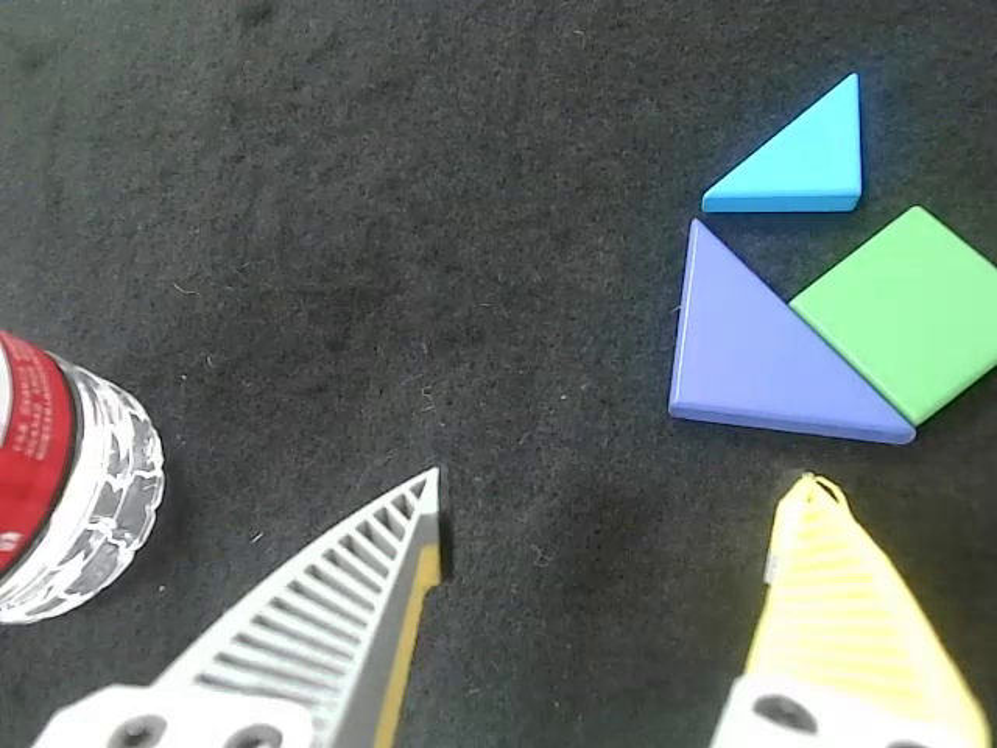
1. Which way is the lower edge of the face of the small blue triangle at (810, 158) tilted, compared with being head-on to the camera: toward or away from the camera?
toward
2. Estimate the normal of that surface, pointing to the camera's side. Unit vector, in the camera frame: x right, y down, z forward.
(-0.23, -0.33, -0.92)
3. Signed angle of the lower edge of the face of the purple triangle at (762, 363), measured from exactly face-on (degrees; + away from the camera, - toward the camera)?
-20
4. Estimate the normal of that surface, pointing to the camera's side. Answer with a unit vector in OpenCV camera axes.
(-0.20, -0.32, -0.92)
